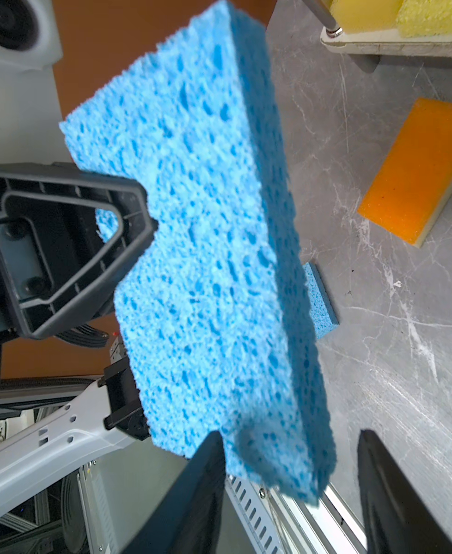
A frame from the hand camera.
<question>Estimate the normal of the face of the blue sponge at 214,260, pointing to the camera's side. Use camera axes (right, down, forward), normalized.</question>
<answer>[-0.65, 0.29, -0.70]</answer>
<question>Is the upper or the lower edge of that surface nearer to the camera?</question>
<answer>the upper edge</answer>
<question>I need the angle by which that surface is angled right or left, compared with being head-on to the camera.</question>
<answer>44 degrees left</answer>
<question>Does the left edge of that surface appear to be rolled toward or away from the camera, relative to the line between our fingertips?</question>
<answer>away from the camera</answer>
